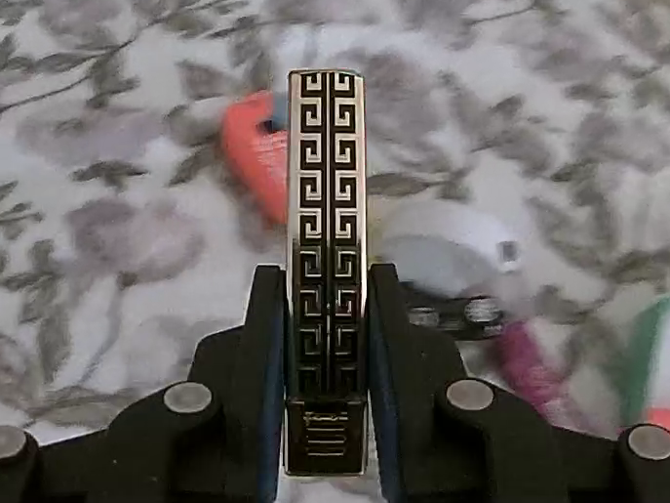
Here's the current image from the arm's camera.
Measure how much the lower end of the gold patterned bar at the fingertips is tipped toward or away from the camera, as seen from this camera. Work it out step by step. Ends: lower (327, 474); upper (325, 69)
Axis, upper to lower (right, down, forward): (0.01, 1.00, -0.09)
Result: 4° toward the camera
